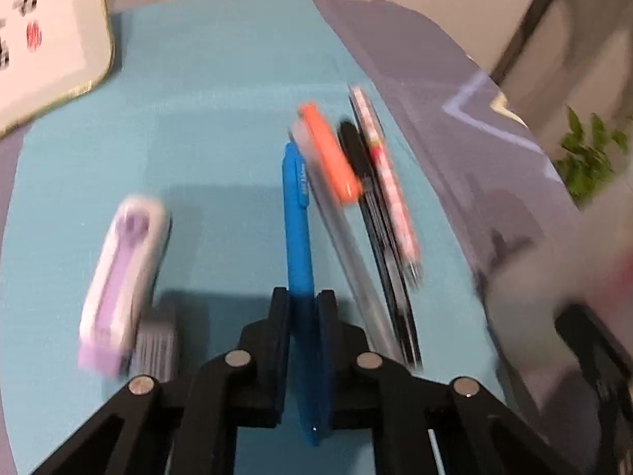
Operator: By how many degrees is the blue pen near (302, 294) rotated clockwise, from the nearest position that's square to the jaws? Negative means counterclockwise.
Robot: -6
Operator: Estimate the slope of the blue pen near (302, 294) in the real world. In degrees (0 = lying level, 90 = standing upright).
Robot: 3 degrees
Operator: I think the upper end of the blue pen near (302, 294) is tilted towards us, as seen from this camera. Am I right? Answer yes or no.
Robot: No
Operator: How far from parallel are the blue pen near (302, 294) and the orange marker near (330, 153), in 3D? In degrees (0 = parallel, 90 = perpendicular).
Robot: 13 degrees
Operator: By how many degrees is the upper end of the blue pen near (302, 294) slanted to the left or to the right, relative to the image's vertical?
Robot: Left by 5 degrees
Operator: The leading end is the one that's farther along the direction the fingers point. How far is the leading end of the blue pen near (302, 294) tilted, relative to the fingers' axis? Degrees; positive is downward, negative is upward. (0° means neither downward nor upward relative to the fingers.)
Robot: -50
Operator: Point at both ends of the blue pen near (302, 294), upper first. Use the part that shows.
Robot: (290, 142) and (315, 445)
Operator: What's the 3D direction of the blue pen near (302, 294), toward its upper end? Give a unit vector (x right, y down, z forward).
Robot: [-0.09, -0.93, 0.37]
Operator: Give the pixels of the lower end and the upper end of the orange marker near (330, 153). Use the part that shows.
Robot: (353, 203) and (307, 103)
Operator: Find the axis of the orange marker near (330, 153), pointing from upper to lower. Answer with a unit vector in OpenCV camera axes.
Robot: [0.32, 0.89, -0.34]
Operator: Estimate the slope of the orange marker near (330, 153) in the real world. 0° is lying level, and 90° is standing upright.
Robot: 2 degrees
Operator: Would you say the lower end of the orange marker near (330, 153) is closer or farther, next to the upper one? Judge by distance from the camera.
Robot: Closer
